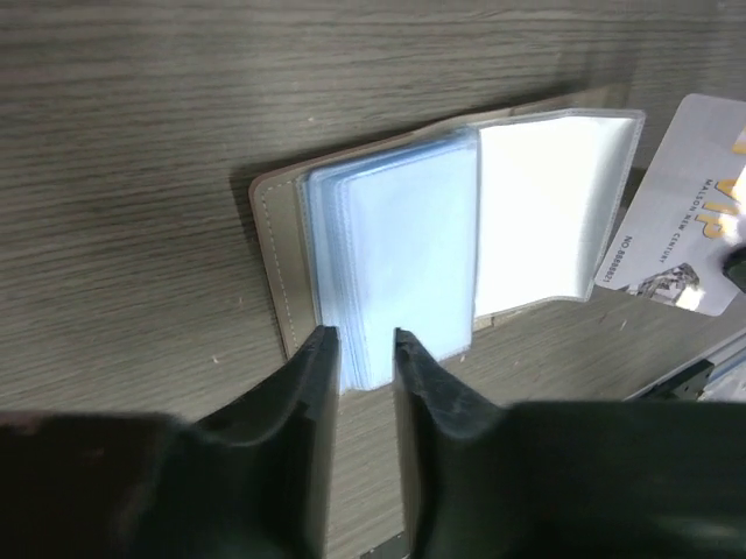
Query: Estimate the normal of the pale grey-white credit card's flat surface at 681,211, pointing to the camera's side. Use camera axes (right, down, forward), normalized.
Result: [-0.38, 0.54, -0.75]
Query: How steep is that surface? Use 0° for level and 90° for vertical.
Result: 54°
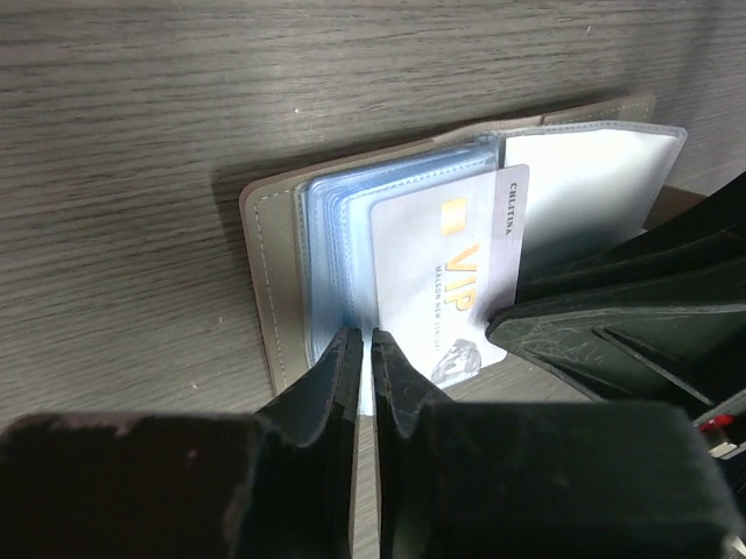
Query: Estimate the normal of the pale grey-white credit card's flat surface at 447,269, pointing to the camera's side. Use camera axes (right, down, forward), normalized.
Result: [0.45, 0.45, -0.77]
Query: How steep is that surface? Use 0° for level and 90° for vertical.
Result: 5°
